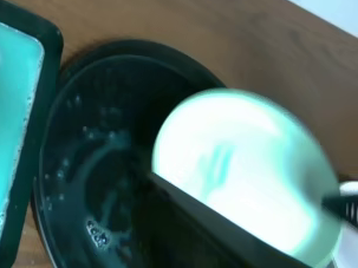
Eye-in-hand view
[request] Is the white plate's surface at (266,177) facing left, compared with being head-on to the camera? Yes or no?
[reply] No
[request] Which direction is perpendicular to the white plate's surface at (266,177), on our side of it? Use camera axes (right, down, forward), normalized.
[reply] [0.28, -0.12, -0.95]
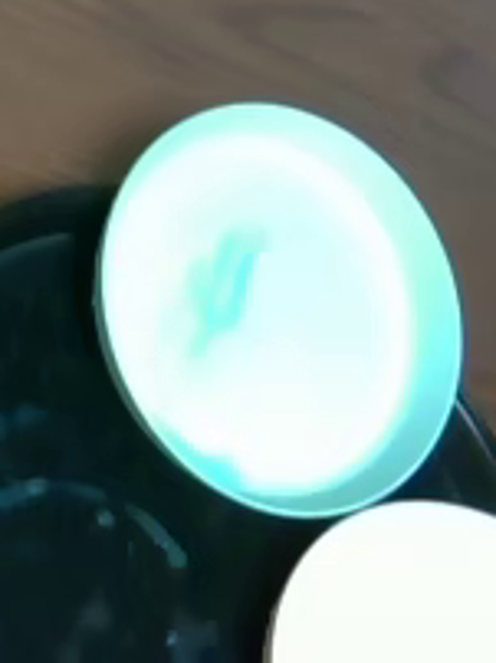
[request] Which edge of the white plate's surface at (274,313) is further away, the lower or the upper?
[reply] Upper
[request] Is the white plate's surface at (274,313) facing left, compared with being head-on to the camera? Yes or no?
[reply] No
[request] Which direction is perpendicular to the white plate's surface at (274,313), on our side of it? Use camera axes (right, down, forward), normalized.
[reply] [0.67, -0.23, -0.70]
